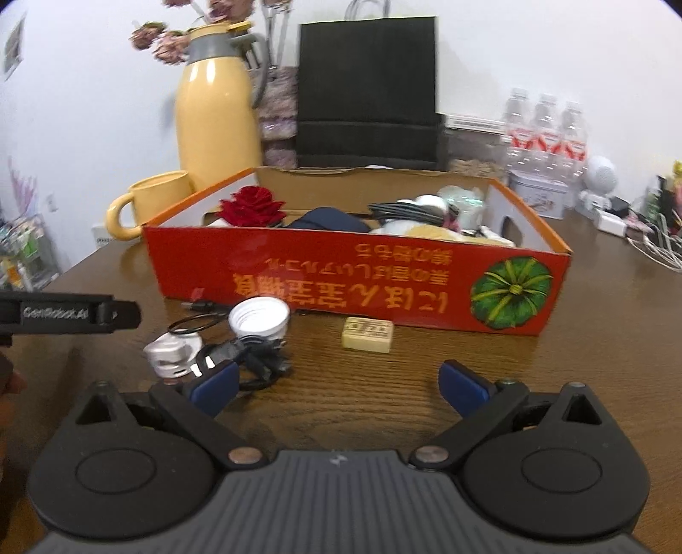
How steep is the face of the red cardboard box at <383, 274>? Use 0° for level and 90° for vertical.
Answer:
88 deg
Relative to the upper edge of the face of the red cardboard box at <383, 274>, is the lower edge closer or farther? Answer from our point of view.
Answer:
Farther
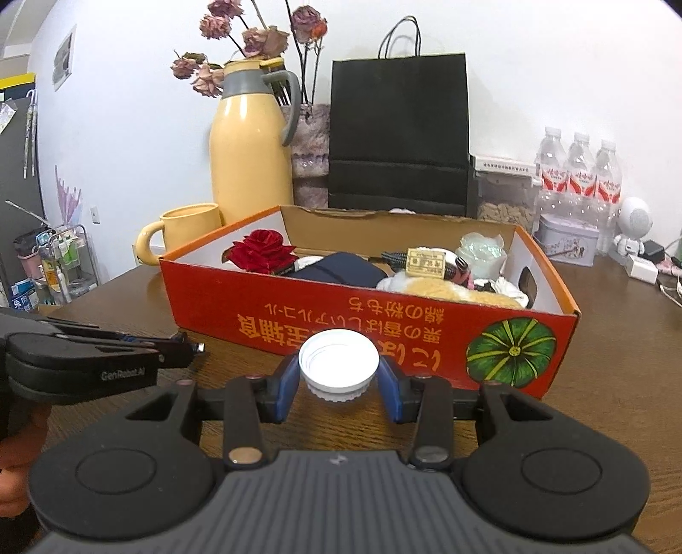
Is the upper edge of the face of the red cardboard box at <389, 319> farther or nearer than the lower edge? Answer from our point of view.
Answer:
Nearer
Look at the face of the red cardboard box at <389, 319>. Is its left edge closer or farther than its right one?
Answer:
Farther
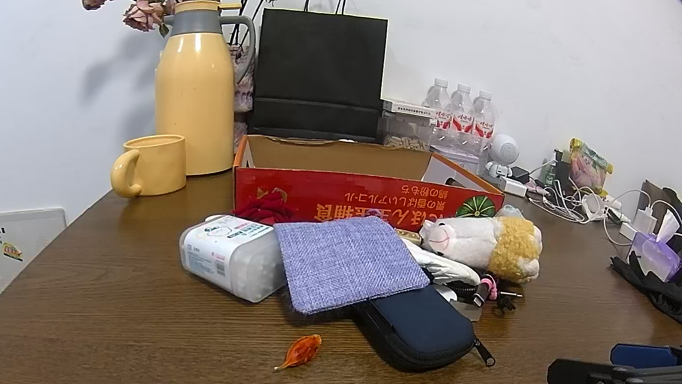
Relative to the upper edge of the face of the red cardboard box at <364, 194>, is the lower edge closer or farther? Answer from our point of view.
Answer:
Farther
